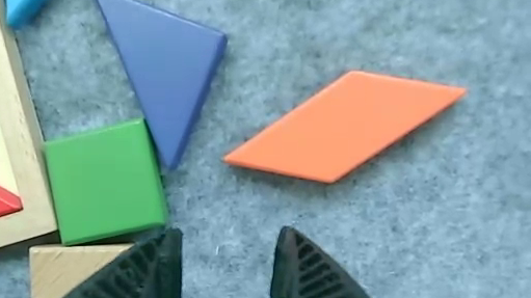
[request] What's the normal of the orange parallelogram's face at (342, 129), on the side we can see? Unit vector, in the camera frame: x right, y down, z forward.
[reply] [-0.01, -0.03, -1.00]
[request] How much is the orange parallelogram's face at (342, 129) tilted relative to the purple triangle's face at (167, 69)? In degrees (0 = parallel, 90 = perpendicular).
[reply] 0°
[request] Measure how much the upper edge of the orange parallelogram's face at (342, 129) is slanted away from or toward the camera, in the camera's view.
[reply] Away by 4°
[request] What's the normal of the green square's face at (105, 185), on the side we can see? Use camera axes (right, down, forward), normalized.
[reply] [-0.02, -0.05, -1.00]
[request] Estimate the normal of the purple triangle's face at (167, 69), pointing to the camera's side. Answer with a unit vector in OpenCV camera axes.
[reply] [0.00, -0.03, -1.00]
